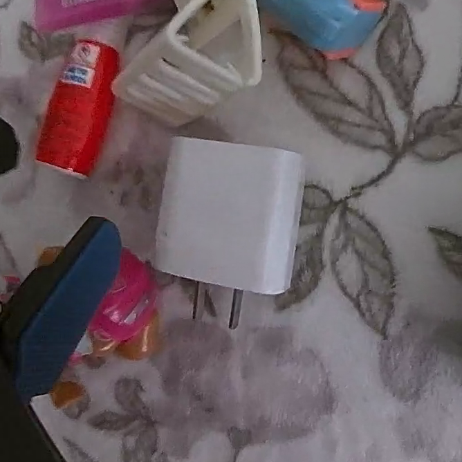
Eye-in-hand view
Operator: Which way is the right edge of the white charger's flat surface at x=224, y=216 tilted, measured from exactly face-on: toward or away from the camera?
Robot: Toward.
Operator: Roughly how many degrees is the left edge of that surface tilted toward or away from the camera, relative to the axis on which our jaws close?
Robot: 10 degrees away.
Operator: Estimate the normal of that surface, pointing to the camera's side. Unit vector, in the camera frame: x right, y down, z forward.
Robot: (-0.30, 0.02, -0.95)
